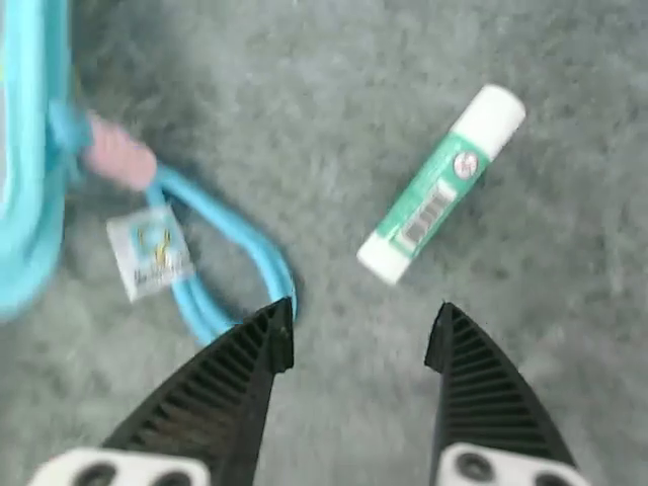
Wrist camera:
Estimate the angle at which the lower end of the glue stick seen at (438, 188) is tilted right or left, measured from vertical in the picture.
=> 36° left
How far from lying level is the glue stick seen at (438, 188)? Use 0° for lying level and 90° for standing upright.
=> 0°
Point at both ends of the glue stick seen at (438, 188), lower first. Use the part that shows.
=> (375, 275) and (509, 91)
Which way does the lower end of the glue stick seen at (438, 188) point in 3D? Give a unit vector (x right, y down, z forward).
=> x=-0.58, y=0.81, z=0.06
